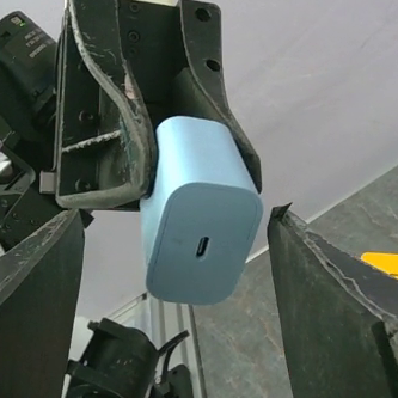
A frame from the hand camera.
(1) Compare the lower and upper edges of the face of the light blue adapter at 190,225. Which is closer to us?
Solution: the upper edge
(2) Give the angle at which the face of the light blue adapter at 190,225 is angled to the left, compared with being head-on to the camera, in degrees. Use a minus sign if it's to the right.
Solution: -7
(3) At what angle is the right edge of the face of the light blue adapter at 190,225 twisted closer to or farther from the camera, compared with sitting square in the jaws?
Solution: 5° farther from the camera
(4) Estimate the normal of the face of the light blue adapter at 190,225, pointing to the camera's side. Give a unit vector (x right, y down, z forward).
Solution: [0.11, 0.55, -0.83]
